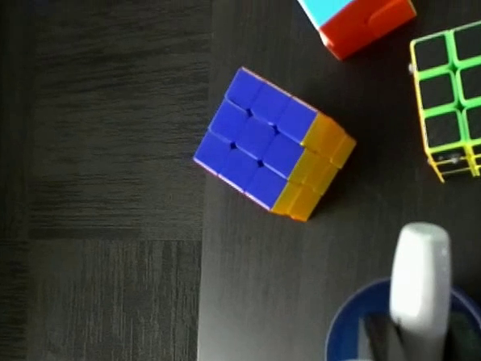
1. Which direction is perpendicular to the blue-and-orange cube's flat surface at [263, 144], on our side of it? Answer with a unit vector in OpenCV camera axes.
[-0.44, -0.17, -0.88]
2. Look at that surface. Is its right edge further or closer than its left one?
closer
